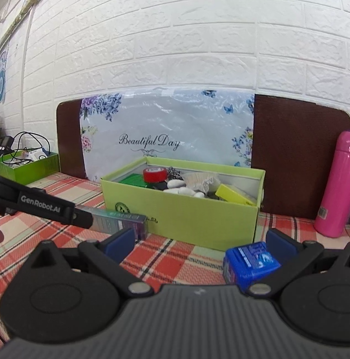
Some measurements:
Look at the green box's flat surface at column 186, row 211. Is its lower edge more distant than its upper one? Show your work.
Normal (right, down, forward): [-0.44, 0.38, -0.82]
Result: yep

